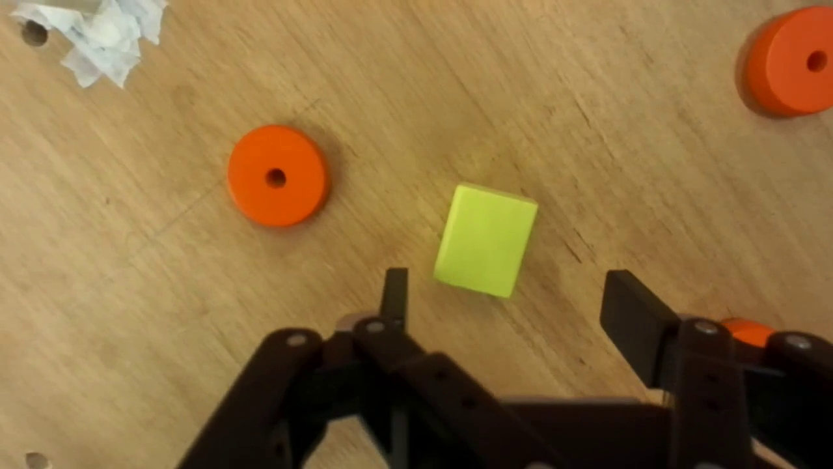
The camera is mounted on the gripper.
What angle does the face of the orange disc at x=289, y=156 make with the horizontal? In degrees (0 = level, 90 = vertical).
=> 1 degree
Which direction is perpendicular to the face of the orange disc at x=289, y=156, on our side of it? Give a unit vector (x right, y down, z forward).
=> x=-0.01, y=0.20, z=-0.98
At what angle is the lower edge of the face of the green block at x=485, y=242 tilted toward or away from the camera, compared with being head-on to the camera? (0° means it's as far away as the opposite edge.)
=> away from the camera by 12 degrees
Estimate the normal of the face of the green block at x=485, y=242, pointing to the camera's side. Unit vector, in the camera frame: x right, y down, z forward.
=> x=-0.01, y=0.19, z=-0.98
